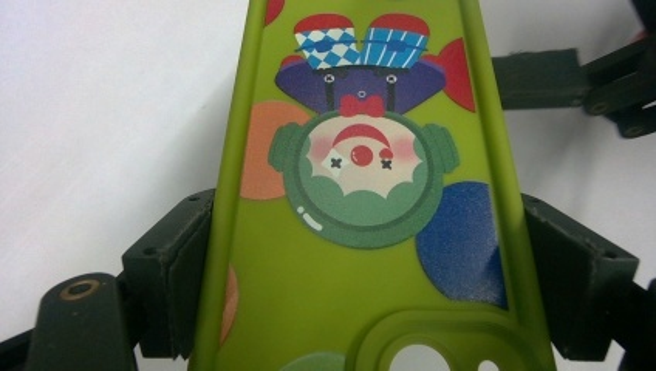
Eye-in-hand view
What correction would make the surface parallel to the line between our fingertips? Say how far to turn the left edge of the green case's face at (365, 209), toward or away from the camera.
Turn it 2° toward the camera
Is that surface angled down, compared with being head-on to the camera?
No
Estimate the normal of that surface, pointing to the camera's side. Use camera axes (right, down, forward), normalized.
x=-0.03, y=-0.37, z=-0.93
